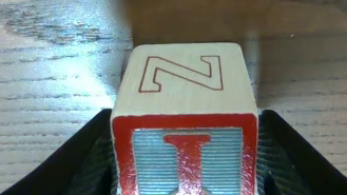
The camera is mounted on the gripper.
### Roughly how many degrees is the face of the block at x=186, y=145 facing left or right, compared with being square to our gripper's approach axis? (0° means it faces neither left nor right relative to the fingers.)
1° left

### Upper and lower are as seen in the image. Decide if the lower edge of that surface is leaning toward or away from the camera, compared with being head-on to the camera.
away from the camera

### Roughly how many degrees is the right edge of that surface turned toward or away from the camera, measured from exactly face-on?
1° toward the camera

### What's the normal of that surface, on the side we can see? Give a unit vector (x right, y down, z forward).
(-0.05, 0.53, -0.85)

